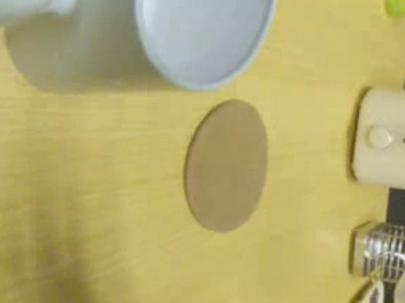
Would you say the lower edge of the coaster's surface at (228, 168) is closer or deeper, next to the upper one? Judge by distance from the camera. deeper
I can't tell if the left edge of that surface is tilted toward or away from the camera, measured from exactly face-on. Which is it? toward
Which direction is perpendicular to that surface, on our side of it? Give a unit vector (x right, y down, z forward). (0.76, 0.14, -0.63)
